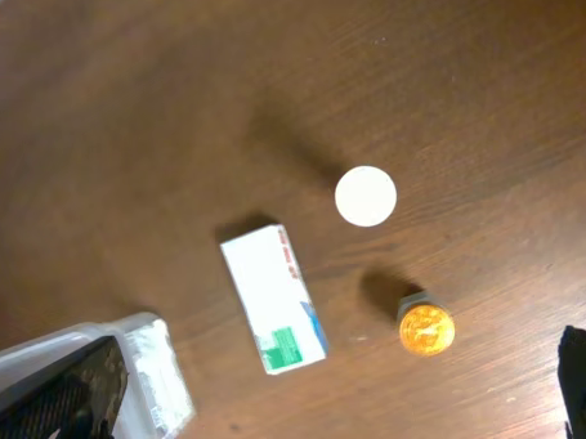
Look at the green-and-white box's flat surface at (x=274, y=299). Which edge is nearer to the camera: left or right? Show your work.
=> Normal (right, down, forward): [-0.23, 0.02, -0.97]
Result: the right edge
